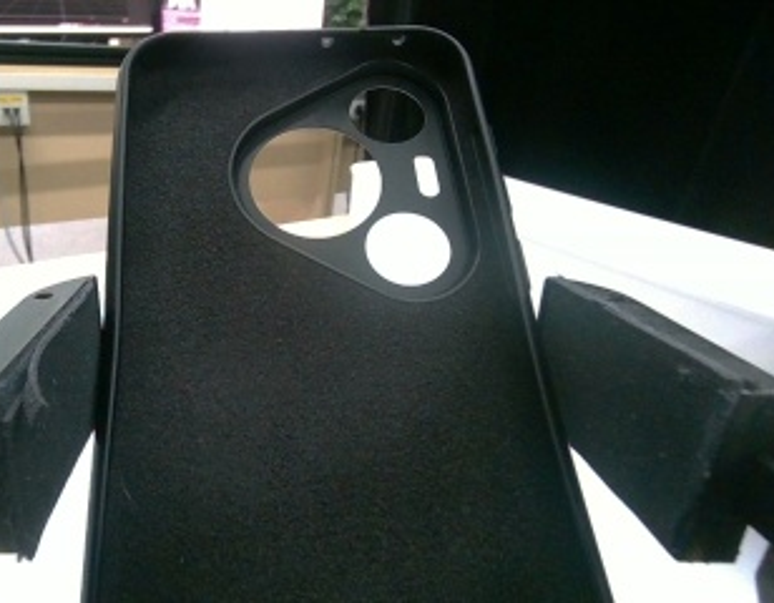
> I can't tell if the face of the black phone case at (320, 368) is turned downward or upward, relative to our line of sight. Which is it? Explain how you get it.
Normal (right, down, forward): [0.23, -0.34, -0.91]
Result: Up
